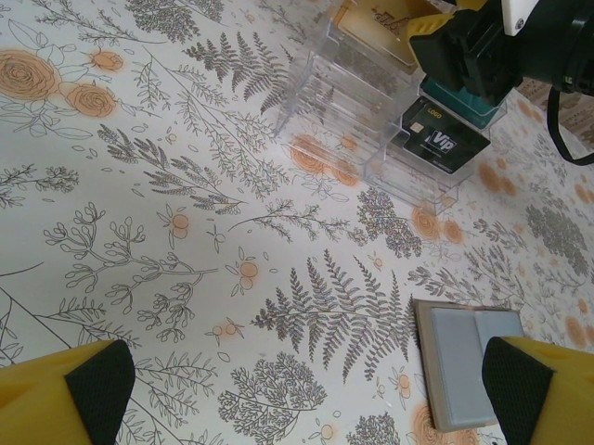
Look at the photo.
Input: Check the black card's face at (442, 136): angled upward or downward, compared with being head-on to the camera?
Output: downward
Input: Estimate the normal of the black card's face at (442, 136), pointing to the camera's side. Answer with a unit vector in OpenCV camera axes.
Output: (-0.09, 0.75, -0.65)
